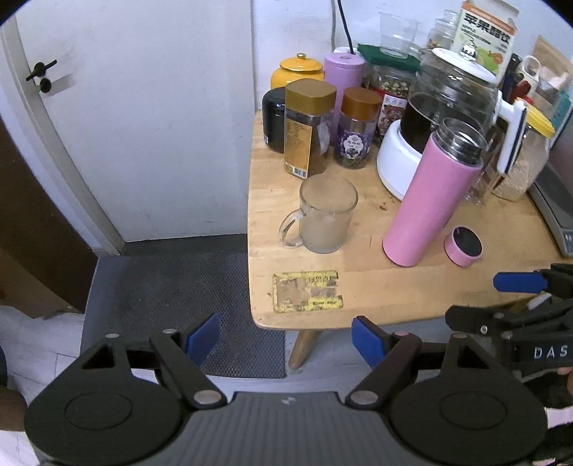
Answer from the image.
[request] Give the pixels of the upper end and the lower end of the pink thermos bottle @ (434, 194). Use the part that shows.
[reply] (468, 125) and (393, 262)
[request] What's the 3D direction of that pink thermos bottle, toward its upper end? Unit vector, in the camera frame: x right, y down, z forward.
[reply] (0.04, -0.62, -0.78)
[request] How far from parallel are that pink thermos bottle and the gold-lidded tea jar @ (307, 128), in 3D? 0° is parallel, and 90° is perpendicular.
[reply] 2 degrees
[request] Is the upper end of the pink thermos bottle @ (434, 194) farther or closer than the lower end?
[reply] closer
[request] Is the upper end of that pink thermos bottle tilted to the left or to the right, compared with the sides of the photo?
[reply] right
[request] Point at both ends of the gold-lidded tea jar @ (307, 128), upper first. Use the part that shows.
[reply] (310, 78) and (303, 178)
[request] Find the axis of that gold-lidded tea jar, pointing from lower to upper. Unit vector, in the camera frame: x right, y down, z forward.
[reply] (0.01, -0.61, -0.79)
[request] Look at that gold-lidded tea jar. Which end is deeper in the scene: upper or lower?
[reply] lower
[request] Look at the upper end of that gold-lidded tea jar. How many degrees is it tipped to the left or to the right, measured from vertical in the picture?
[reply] right by 4 degrees
